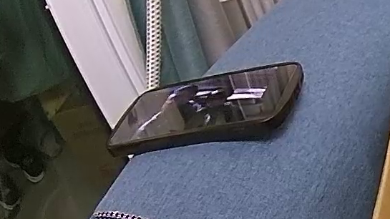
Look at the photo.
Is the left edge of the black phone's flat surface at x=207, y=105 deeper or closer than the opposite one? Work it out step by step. Normal (right, down, forward): [-0.39, -0.79, -0.47]
Result: Deeper.
